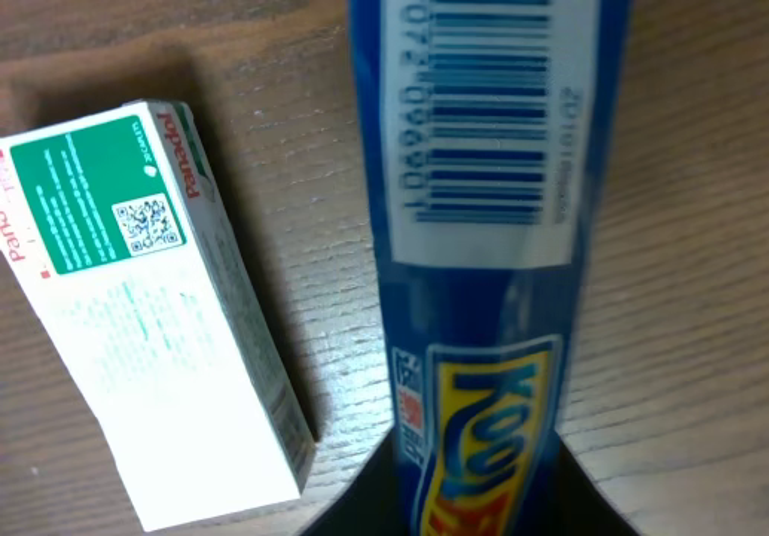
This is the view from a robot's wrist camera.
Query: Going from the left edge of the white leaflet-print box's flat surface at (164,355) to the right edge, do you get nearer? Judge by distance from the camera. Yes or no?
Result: yes
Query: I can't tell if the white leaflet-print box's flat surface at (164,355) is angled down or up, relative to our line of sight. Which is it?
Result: down
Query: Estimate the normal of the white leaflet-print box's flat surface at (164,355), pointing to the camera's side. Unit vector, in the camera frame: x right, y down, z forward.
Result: x=-0.10, y=0.29, z=-0.95
